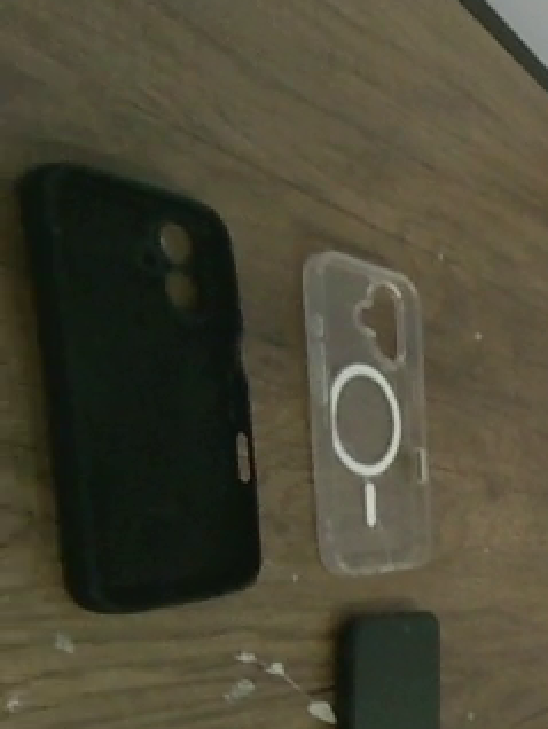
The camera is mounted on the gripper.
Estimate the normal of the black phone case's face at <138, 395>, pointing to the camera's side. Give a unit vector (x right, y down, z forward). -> x=0.75, y=-0.13, z=-0.65
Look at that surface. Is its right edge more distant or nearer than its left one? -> more distant
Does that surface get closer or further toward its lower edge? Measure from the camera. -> closer
